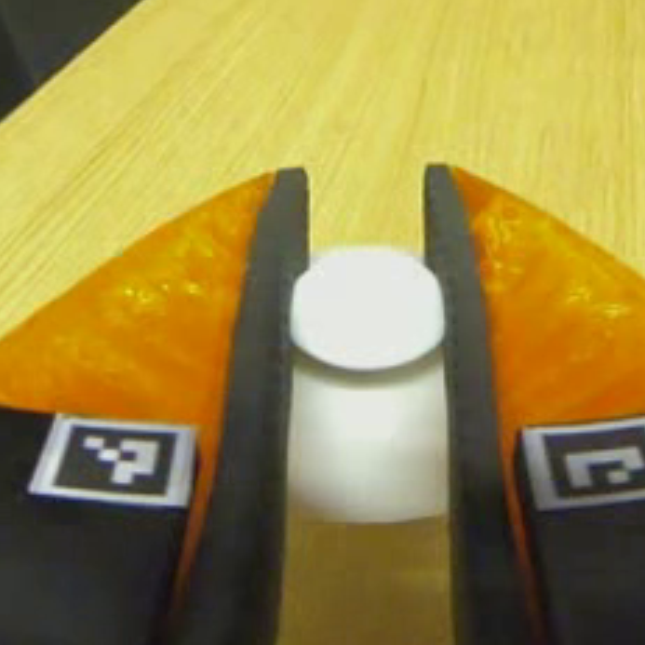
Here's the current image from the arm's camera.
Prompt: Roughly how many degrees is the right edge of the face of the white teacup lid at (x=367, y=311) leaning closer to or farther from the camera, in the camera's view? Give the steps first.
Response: Normal (right, down, forward): [-0.06, -0.62, -0.78]
Result: 2 degrees closer.

